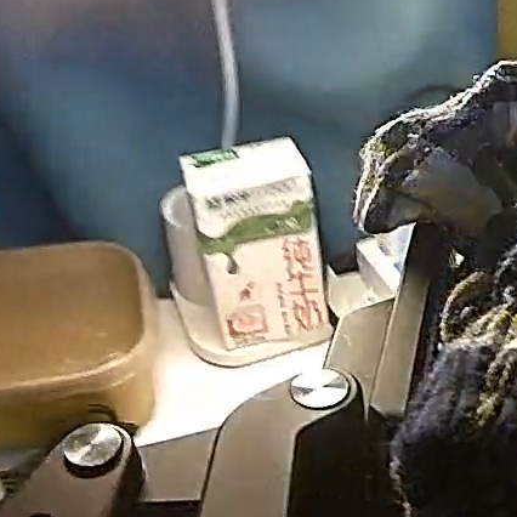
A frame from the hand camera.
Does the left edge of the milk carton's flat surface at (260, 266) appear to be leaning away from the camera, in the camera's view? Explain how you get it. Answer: Normal (right, down, forward): (0.20, 0.52, -0.83)
Result: no
